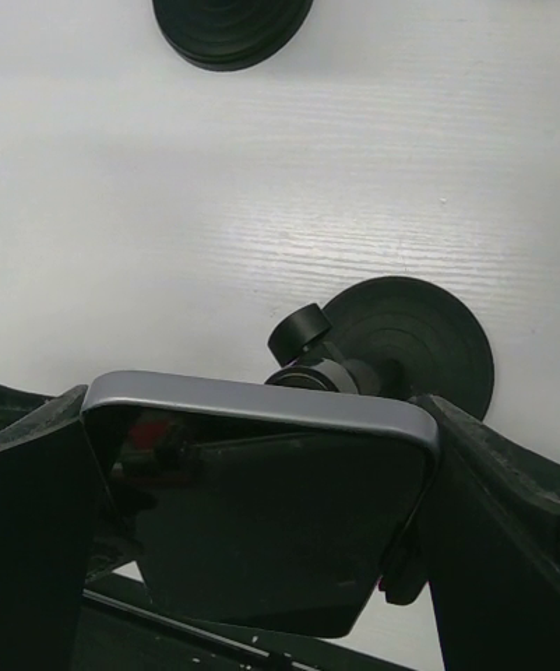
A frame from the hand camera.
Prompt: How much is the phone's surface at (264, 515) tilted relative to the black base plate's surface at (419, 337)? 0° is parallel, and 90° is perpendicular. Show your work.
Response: Normal (right, down, forward): x=-0.08, y=0.65, z=-0.75
Other normal: x=-0.27, y=-0.01, z=-0.96
Result: 42 degrees

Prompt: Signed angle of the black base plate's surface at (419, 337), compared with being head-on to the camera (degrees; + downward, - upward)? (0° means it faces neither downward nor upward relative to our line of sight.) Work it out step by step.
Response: Normal (right, down, forward): x=-0.27, y=-0.01, z=-0.96
Result: 0

